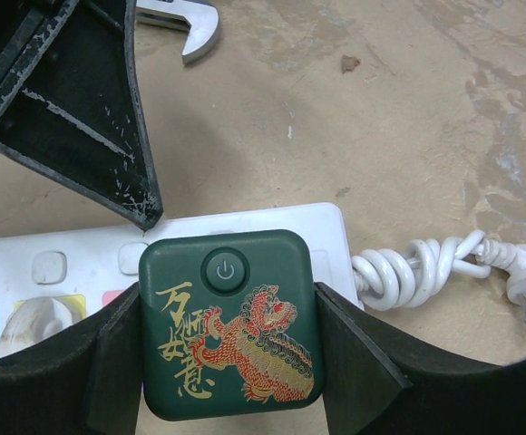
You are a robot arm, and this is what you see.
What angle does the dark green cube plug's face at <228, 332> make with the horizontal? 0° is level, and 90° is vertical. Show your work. Normal (right, down, forward): [0.08, -0.18, -0.98]
Up: [0.04, -0.39, -0.92]
Result: 13°.
